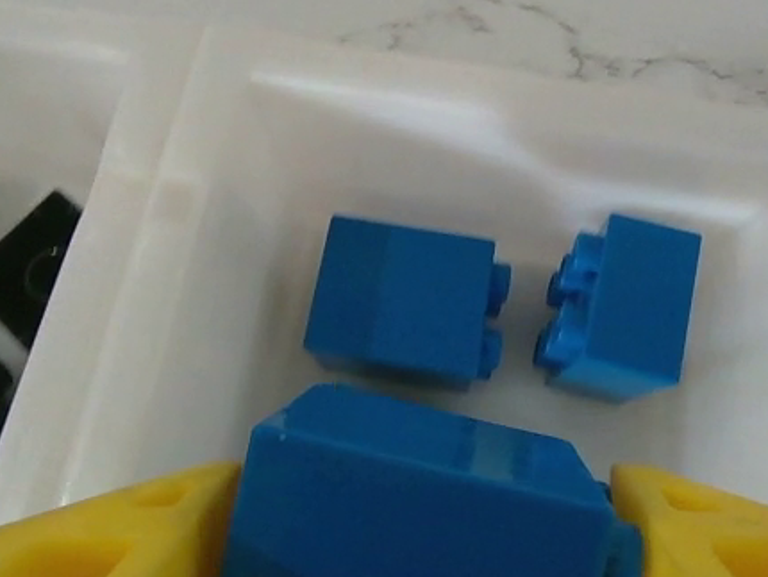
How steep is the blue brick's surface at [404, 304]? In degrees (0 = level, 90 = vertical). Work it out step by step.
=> Normal (right, down, forward): [-0.05, -0.25, -0.97]
Up: [-0.06, -0.26, -0.96]
Result: 1°.
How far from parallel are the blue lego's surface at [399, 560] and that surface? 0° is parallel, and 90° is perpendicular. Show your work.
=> Normal (right, down, forward): [-0.11, 0.02, -0.99]
Other normal: [-0.05, -0.25, -0.97]
Result: 16°.
